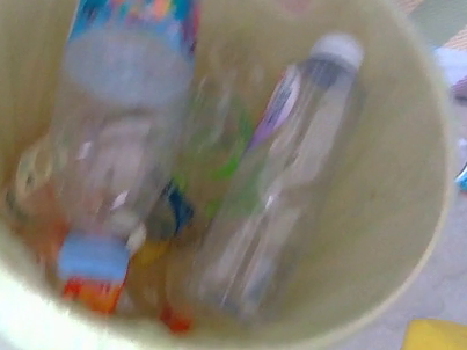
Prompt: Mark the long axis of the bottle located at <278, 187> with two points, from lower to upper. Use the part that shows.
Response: <208, 331> and <349, 36>

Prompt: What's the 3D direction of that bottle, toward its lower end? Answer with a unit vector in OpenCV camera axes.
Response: [-0.43, 0.87, -0.22]

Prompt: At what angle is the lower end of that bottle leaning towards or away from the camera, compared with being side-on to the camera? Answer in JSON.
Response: {"direction": "towards", "degrees": 16}

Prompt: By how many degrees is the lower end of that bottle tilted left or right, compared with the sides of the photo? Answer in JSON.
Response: {"direction": "left", "degrees": 26}

